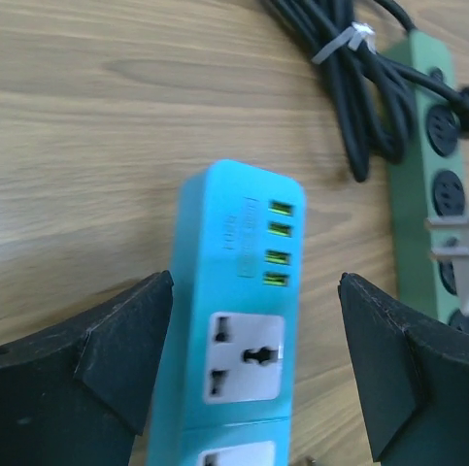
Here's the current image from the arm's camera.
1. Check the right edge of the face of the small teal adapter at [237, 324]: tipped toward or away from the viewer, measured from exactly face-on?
away
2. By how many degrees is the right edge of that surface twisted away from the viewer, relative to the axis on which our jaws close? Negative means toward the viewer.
34
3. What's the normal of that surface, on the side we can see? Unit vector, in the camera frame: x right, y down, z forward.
(0.47, -0.11, -0.88)
